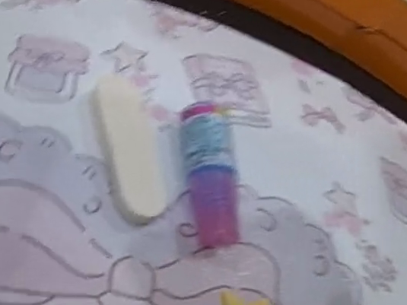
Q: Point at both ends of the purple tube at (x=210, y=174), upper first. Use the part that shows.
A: (x=201, y=102) and (x=216, y=247)
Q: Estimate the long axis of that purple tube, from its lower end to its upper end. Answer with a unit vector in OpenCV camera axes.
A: (-0.07, -0.93, 0.37)
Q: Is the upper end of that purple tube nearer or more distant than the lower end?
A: more distant
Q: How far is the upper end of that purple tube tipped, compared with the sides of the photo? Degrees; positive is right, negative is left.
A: -6
